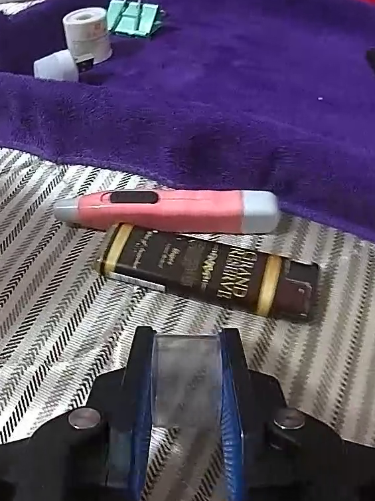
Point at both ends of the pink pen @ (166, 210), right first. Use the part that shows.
(279, 213) and (53, 209)
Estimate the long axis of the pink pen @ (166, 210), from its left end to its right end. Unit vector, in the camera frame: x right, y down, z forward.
[1.00, 0.03, -0.04]
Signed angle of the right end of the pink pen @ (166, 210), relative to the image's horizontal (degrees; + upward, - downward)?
-1
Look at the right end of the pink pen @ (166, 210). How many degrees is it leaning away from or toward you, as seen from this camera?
6 degrees toward
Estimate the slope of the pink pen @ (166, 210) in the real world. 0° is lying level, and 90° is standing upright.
1 degree
